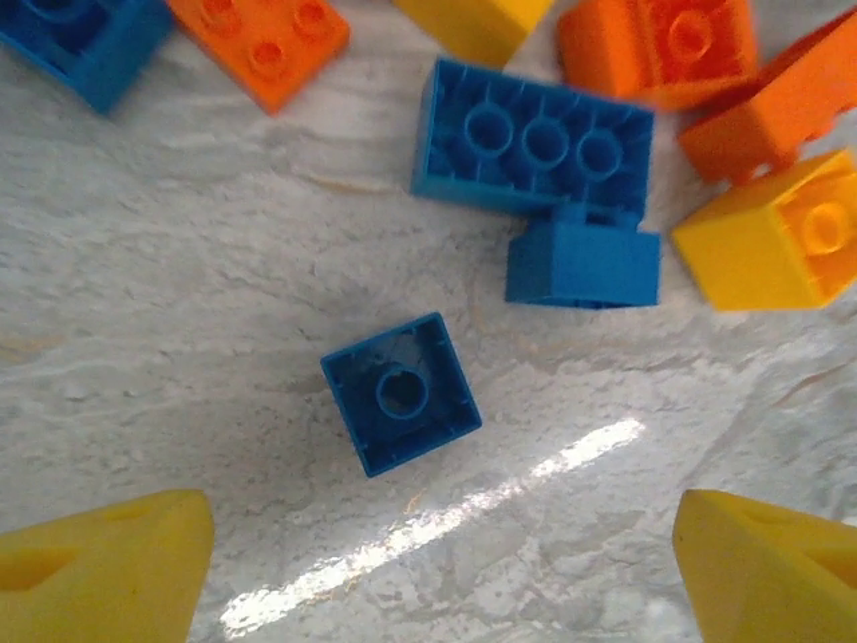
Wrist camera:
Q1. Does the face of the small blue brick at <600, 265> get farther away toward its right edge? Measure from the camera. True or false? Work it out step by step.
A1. Normal (right, down, forward): (0.22, 0.00, -0.98)
Result: True.

